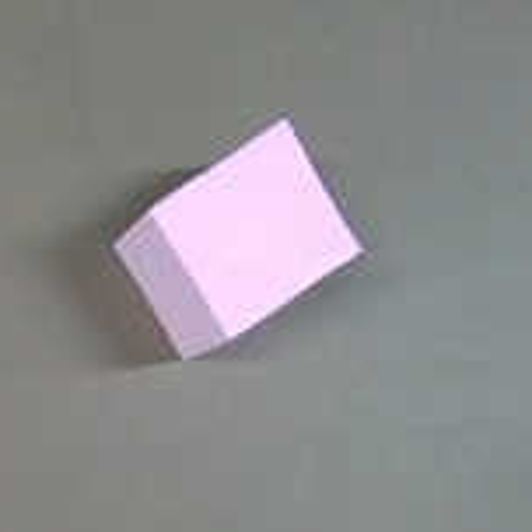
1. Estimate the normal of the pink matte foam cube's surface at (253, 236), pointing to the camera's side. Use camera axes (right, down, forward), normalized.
x=0.30, y=-0.15, z=-0.94
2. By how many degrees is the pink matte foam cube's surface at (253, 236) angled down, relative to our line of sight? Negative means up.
-10
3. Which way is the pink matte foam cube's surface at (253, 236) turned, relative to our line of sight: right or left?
right
